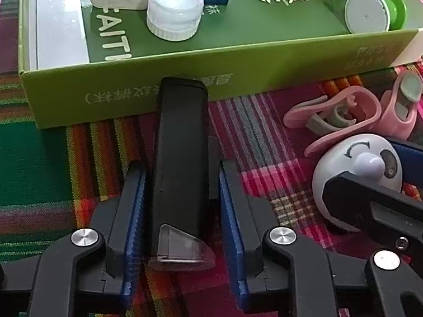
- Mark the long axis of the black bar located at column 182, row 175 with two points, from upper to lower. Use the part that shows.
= column 182, row 78 and column 182, row 271
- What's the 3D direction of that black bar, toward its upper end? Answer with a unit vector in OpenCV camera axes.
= x=-0.05, y=-0.89, z=0.45
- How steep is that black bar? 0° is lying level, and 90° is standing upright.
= 2°
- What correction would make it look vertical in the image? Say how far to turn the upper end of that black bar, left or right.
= 0°
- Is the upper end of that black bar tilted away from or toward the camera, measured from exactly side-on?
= away
